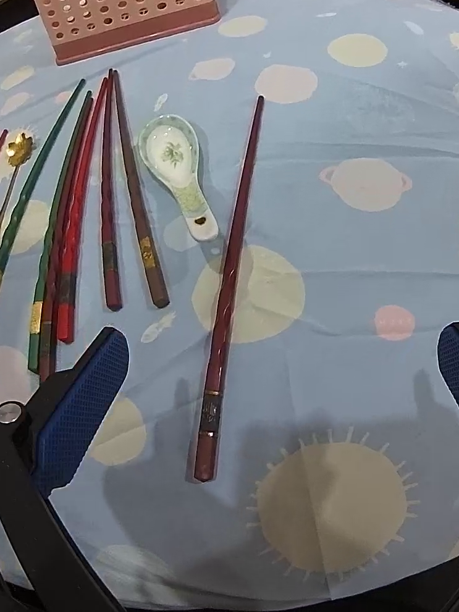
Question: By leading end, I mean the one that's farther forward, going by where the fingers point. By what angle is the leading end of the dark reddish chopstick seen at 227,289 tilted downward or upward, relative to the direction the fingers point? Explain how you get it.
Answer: Ends: upper 261,96; lower 203,481
Axis, lower to upper (right, down, forward): x=0.14, y=-0.91, z=0.38
Fingers: x=0.13, y=-0.45, z=0.88
Result: up by 40 deg

